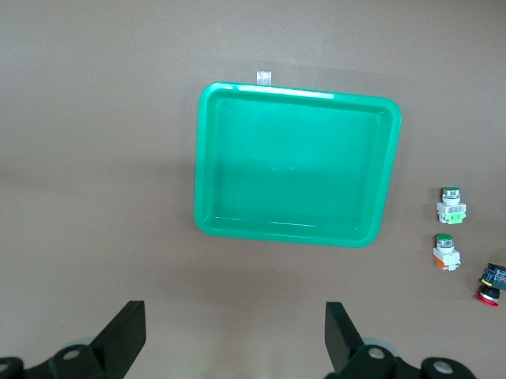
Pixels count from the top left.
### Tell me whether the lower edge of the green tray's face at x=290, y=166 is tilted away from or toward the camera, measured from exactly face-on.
Away.

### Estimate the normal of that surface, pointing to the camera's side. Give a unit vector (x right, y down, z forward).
(-0.01, 0.27, -0.96)

